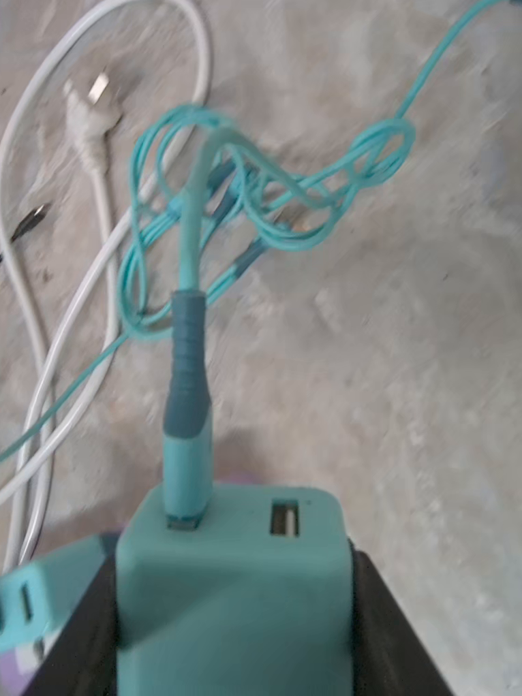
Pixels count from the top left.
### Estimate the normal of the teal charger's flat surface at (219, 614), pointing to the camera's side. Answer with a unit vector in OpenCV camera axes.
(-0.04, 0.08, -1.00)

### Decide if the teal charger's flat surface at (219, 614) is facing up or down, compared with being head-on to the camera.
down

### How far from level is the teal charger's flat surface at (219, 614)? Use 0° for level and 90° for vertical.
23°

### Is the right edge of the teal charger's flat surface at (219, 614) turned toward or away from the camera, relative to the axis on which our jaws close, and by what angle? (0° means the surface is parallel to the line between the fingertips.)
5° toward

